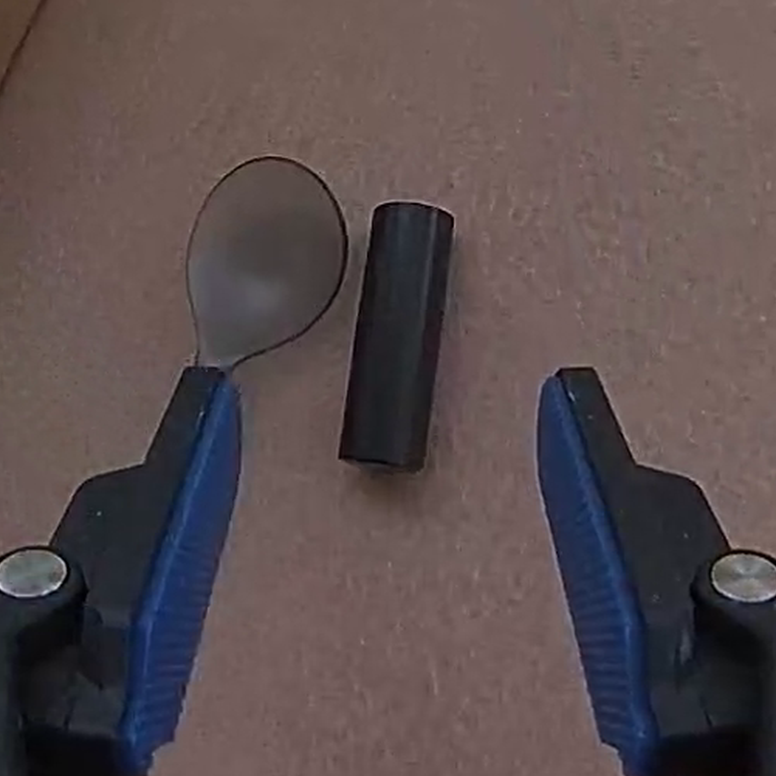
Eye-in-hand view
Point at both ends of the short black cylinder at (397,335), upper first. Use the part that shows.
(415,202) and (379,467)
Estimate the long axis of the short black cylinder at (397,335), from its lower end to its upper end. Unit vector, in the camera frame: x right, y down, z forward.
(0.13, -0.99, 0.11)
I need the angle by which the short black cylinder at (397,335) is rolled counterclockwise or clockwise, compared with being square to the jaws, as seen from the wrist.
CW by 9 deg
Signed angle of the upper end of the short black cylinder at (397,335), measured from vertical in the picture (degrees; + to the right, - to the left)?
8
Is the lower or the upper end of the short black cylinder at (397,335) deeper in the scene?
upper
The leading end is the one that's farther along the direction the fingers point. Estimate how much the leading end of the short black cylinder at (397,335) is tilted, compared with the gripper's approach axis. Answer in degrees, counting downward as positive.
-55
